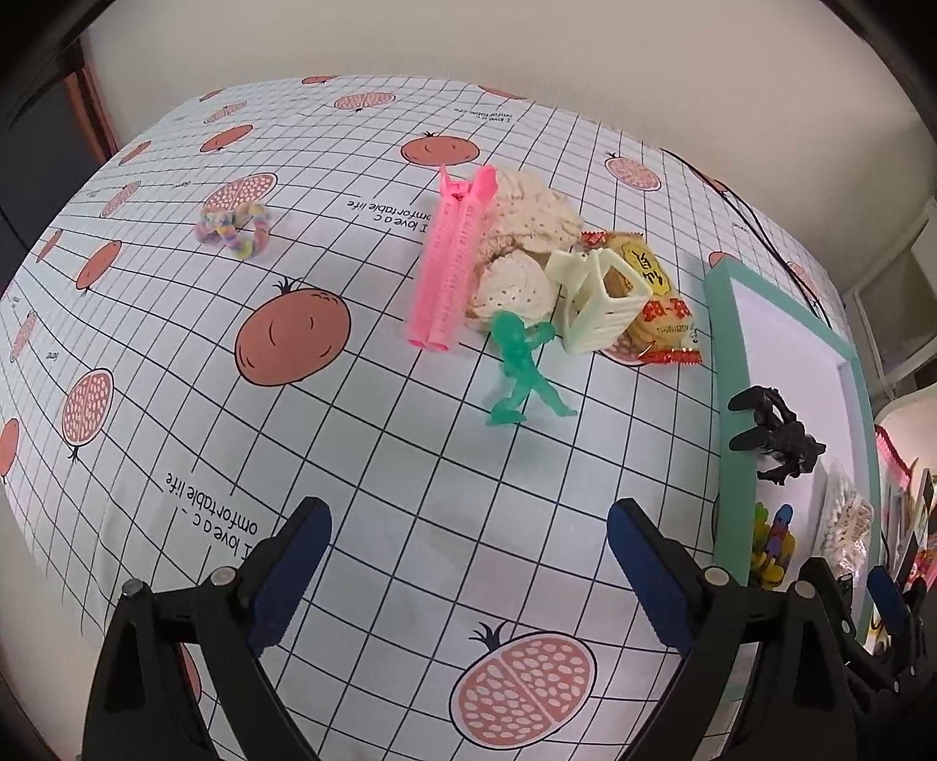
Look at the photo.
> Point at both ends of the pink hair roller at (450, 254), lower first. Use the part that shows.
(426, 349) and (476, 161)
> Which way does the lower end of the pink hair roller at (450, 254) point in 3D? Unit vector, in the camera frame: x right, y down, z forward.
(-0.21, 0.97, -0.14)
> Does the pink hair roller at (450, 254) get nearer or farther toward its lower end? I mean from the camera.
Nearer
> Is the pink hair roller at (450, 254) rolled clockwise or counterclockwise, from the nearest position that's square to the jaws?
Clockwise
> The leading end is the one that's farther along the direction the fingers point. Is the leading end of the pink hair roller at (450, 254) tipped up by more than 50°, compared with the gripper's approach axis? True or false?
True
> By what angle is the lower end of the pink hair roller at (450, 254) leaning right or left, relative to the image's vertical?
Left by 15°
